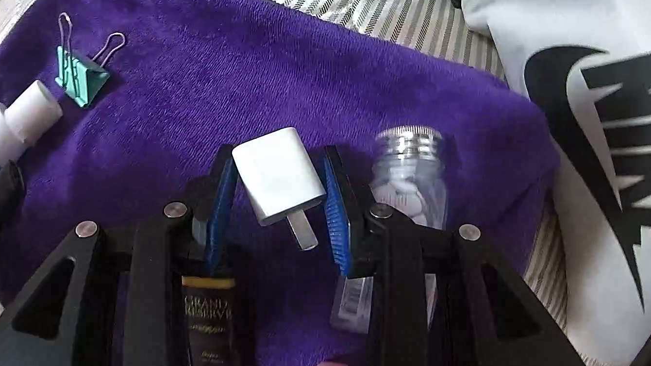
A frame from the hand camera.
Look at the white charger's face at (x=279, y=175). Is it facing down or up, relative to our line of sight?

Up

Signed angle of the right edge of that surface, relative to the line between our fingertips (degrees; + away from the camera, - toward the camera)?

-3

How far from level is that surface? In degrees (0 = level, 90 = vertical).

2°

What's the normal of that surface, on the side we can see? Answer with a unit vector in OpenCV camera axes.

x=0.09, y=-0.18, z=-0.98

